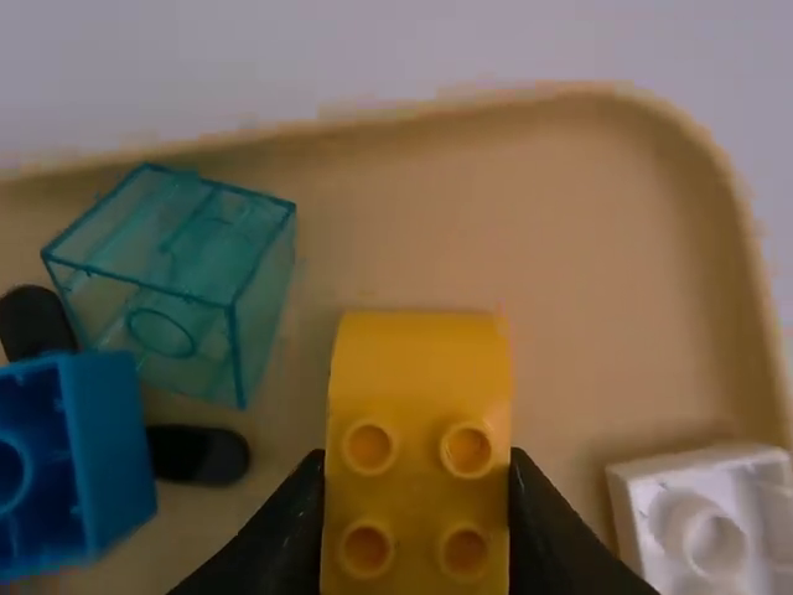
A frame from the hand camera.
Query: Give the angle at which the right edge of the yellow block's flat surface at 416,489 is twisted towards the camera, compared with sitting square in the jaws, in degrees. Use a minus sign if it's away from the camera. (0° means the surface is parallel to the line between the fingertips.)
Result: 2
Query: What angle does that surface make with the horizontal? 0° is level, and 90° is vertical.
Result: 6 deg.
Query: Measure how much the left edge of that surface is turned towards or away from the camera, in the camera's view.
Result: 1 deg away.
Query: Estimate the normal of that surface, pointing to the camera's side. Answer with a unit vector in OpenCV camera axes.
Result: x=-0.06, y=-0.20, z=-0.98
